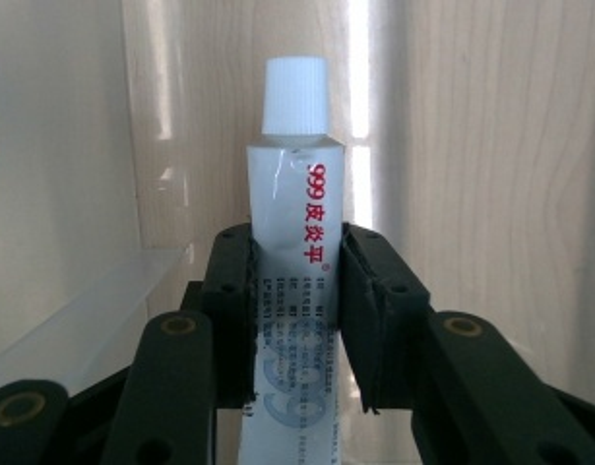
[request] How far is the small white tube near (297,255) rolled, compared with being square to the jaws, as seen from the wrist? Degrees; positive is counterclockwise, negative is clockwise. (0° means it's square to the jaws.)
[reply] 1
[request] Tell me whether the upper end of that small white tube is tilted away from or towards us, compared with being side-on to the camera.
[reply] Towards
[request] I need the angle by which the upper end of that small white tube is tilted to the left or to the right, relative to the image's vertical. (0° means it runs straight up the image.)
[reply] 0°
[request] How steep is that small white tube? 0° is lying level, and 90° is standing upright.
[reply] 6°
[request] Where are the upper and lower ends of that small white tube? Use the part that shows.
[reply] (295,56) and (298,464)
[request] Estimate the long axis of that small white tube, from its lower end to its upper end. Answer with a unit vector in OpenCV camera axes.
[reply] x=-0.01, y=-1.00, z=-0.09
